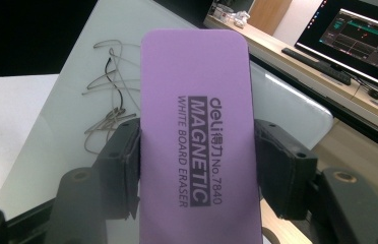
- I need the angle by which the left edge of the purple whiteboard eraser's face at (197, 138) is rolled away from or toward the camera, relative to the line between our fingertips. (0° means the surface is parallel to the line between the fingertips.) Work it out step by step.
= Normal (right, down, forward): x=0.03, y=-0.11, z=-0.99
Line between the fingertips: x=1.00, y=0.01, z=0.06
Result: 2 degrees away.
